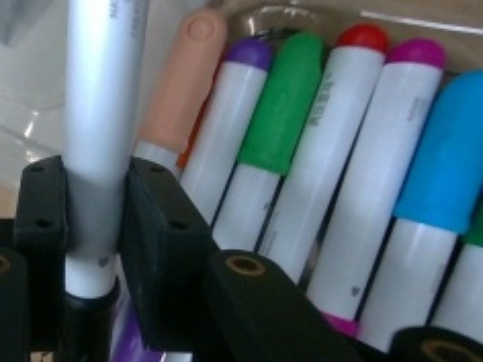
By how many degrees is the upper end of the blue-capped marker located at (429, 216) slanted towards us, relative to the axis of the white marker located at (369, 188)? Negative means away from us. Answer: 2
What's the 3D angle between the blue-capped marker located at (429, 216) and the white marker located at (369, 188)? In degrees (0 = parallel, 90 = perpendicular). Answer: 3°
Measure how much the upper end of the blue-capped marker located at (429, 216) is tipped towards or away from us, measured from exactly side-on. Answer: 1° away
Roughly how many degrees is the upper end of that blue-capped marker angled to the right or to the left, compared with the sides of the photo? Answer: 19° right
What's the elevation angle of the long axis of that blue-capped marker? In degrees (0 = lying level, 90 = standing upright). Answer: 0°
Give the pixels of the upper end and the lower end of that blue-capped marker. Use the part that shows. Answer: (478, 72) and (384, 350)
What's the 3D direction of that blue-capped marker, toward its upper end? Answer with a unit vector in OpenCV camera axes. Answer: (0.26, -0.97, 0.00)
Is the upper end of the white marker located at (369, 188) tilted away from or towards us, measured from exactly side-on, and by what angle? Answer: 5° away
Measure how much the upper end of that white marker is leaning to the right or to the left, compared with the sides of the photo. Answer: 20° right
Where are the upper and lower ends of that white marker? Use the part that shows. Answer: (423, 39) and (321, 324)
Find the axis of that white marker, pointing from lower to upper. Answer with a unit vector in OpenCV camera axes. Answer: (0.30, -0.95, 0.03)
